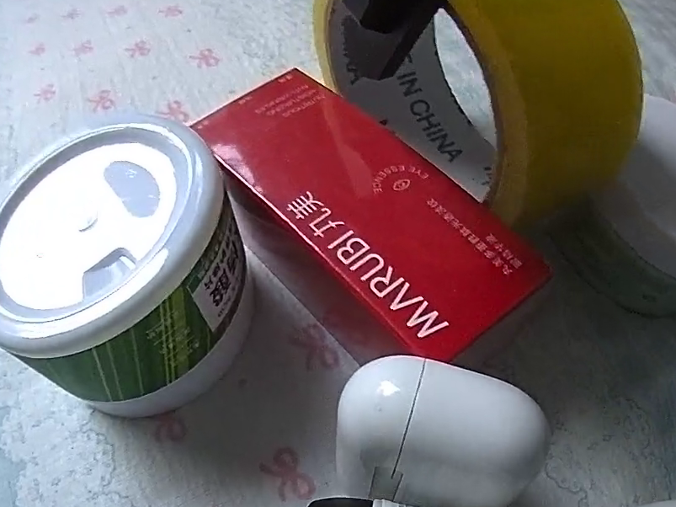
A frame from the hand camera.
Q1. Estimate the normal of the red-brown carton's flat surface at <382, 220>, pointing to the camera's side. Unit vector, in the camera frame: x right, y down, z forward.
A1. [-0.05, -0.57, -0.82]

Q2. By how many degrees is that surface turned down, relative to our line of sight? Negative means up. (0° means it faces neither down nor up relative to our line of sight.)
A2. -39

